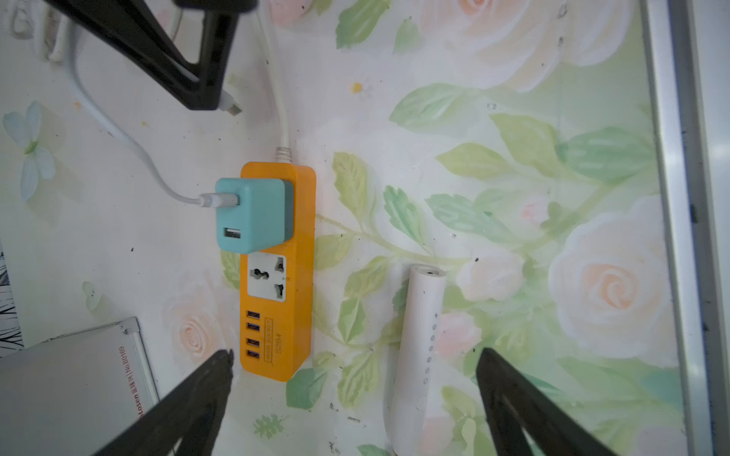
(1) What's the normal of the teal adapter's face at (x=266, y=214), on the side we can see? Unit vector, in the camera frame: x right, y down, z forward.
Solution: x=0.93, y=0.13, z=-0.35
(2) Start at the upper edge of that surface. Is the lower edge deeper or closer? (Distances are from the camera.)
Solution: deeper
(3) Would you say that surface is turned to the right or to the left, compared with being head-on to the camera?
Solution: right
